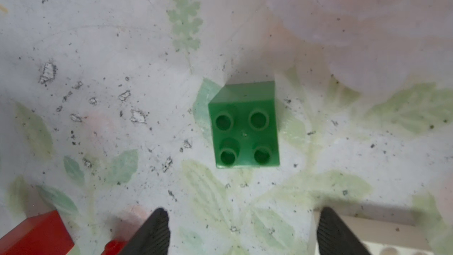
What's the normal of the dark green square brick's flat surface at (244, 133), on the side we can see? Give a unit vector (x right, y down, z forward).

(-0.18, 0.37, -0.91)

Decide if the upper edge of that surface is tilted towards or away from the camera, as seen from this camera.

towards the camera

